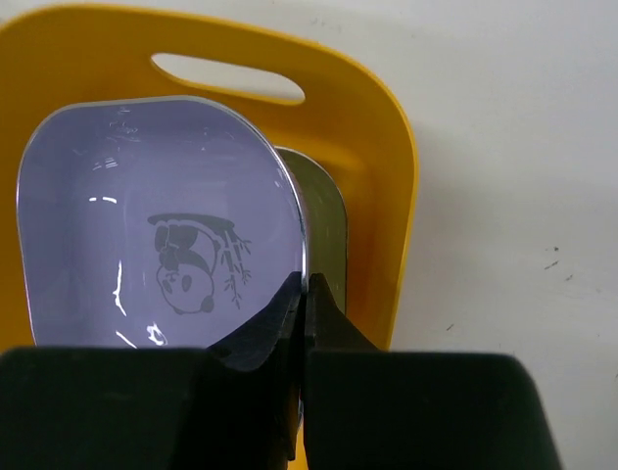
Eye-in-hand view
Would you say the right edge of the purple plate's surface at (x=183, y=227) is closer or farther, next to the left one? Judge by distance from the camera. closer
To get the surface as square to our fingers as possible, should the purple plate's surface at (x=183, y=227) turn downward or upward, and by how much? turn it downward by 39°
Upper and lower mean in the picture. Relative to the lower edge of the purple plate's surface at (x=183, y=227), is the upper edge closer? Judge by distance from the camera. yes
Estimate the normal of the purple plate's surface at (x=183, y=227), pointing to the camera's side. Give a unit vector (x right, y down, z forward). [-0.23, 0.18, -0.96]
